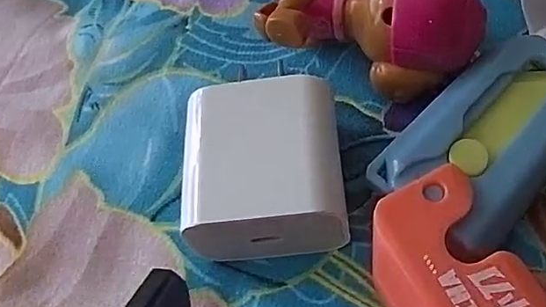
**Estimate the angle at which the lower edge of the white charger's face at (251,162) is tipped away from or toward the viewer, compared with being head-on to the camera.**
27 degrees toward

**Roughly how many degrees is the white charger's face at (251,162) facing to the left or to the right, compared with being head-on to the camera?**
14 degrees left

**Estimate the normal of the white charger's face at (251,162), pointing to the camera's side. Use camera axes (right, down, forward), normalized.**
(-0.18, -0.46, -0.87)

